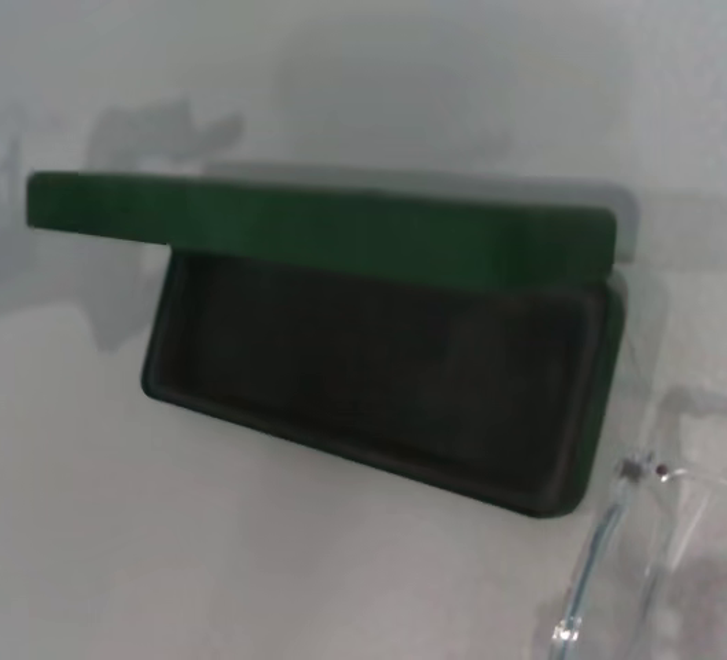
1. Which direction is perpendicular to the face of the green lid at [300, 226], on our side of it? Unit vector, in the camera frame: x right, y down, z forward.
x=-0.53, y=-0.08, z=-0.85
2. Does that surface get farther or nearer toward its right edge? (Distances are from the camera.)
nearer
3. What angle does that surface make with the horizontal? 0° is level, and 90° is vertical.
6°
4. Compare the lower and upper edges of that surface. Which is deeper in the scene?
the upper edge
